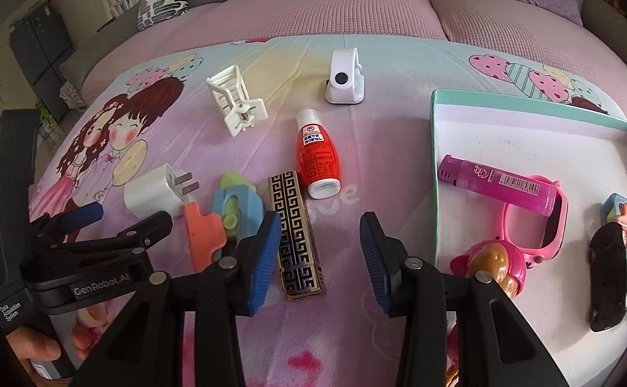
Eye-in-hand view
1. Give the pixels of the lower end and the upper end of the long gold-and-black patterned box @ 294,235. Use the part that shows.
307,297 and 284,172
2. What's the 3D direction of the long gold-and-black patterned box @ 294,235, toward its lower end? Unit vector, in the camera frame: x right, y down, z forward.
x=0.19, y=0.84, z=-0.51
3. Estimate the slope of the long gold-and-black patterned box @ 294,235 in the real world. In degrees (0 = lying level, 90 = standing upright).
0°
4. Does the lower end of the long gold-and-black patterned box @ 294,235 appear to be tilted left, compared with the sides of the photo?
no
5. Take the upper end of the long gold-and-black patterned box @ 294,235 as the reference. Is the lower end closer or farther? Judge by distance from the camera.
closer
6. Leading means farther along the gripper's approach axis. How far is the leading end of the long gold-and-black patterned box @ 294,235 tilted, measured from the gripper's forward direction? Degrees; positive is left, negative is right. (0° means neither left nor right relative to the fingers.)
14
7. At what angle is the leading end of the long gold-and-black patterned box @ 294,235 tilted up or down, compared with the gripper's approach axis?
35° up
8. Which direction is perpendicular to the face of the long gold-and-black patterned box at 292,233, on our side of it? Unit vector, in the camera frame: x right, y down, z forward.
x=-0.22, y=-0.47, z=-0.85
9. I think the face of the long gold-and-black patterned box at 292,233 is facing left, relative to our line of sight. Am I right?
yes
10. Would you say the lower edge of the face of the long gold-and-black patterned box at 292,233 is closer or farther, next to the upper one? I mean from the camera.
closer
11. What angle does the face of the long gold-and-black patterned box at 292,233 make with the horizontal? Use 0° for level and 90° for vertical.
2°
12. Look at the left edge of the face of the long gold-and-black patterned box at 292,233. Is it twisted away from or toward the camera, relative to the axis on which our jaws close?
away from the camera
